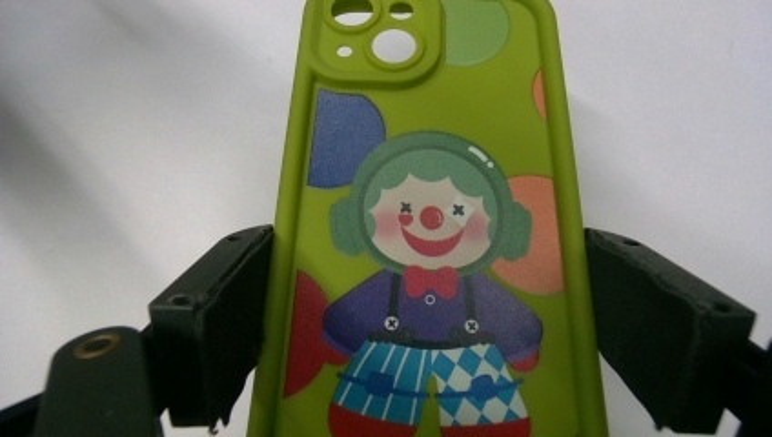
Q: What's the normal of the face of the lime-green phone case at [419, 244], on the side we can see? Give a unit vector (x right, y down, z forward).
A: [0.00, -0.31, -0.95]
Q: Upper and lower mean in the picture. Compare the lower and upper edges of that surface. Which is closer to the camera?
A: the lower edge
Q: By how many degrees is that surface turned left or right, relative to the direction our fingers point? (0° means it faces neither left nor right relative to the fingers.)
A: 0°
